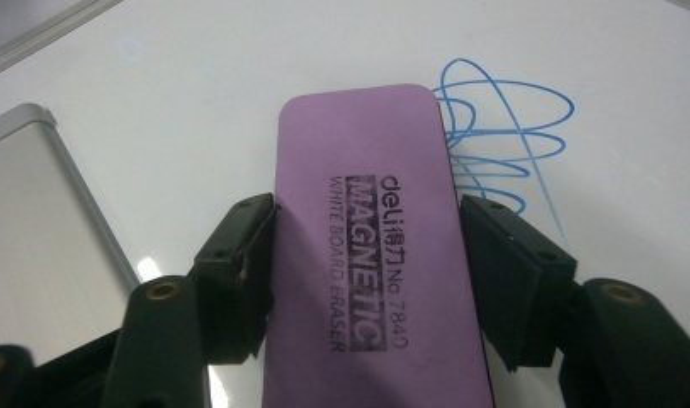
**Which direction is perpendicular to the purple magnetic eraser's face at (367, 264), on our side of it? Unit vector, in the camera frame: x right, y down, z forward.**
x=-0.06, y=-0.35, z=-0.93

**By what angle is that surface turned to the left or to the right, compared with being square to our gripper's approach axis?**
8° left.

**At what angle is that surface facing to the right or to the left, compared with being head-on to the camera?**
0°.

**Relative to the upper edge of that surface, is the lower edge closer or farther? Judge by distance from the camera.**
Closer.

